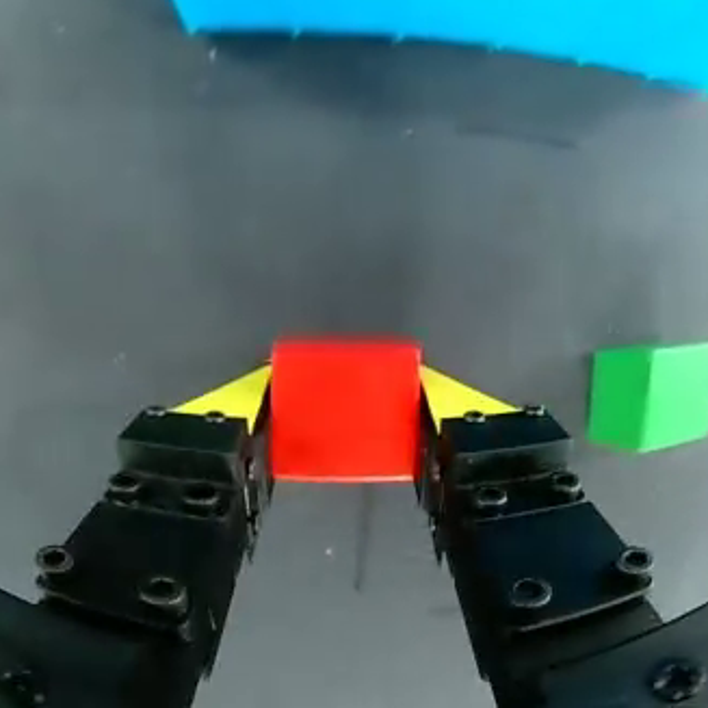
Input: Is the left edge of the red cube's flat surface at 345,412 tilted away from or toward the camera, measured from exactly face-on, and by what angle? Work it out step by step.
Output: Normal (right, down, forward): [-0.03, -0.01, -1.00]
Result: 3 degrees away.
